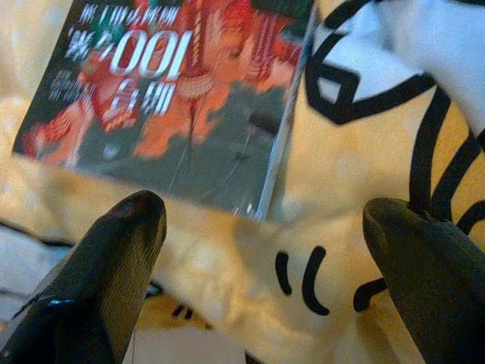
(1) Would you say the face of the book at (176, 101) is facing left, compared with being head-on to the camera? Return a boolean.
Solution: True
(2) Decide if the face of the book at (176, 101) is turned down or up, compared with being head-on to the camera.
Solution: Up.
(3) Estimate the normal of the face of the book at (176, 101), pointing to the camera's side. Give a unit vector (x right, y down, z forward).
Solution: [-0.32, -0.17, -0.93]
